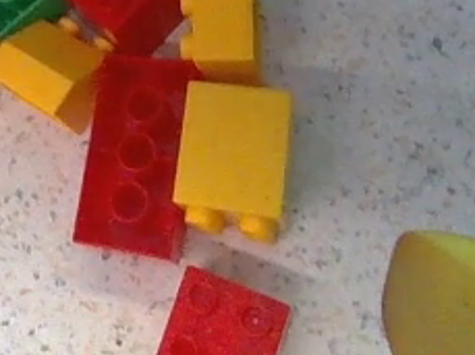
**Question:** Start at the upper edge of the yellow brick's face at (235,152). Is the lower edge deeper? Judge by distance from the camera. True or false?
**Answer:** false

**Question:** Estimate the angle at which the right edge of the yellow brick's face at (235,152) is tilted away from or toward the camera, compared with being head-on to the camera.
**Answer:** toward by 6 degrees

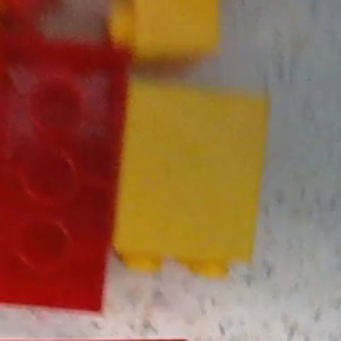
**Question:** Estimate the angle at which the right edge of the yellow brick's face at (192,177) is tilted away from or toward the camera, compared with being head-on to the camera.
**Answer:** away by 12 degrees

